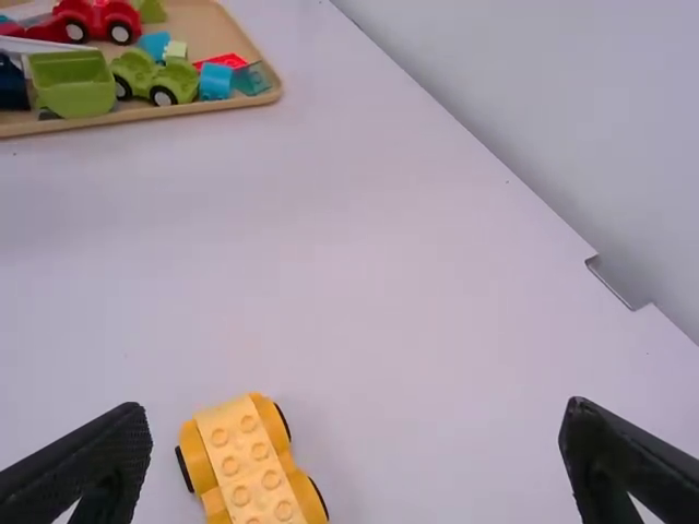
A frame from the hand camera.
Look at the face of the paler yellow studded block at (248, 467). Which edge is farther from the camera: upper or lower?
Upper.
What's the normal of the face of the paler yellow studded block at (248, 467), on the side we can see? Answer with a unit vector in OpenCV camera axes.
(0.11, -0.63, -0.77)
